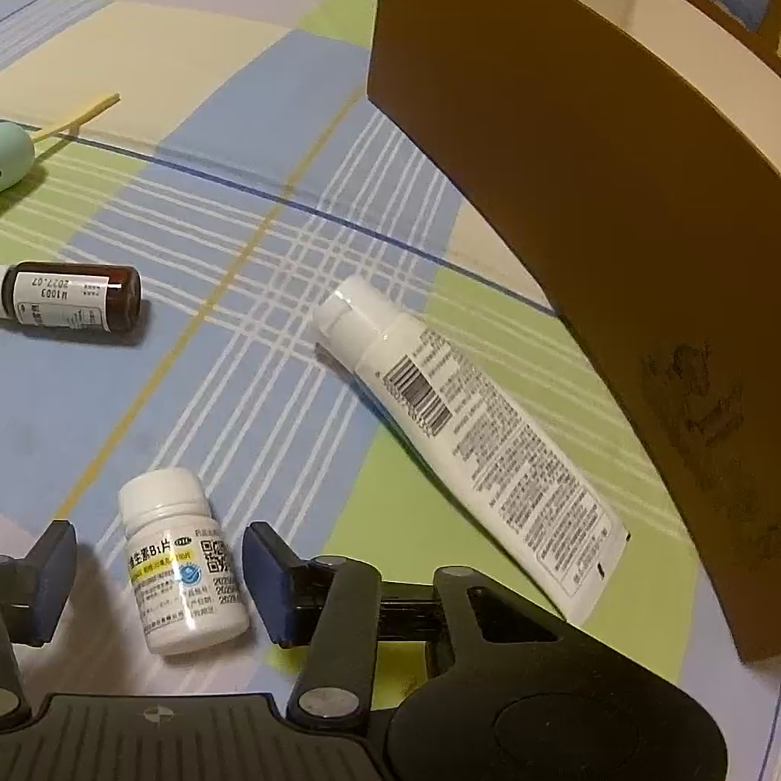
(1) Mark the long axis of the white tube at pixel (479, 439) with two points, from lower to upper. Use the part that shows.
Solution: (612, 594) and (330, 294)
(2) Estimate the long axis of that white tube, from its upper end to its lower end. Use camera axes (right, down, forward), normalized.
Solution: x=0.72, y=0.69, z=0.03
